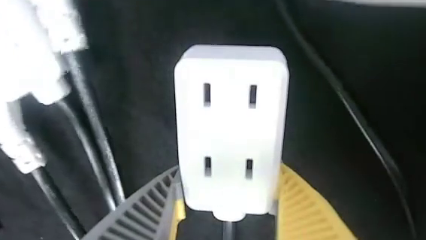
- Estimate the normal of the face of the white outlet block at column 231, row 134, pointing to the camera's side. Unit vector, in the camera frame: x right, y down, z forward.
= [-0.11, 0.38, -0.92]
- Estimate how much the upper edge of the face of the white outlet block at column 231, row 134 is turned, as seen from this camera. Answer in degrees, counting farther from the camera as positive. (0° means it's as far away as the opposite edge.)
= -25
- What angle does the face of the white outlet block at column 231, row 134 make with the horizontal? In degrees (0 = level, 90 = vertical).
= 5°.
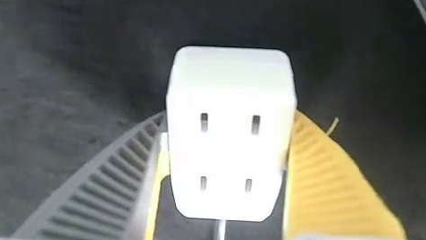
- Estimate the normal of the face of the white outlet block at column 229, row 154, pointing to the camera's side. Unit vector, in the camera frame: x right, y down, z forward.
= [0.00, 0.71, -0.70]
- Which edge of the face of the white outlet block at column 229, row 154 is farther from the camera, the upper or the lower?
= The lower edge.
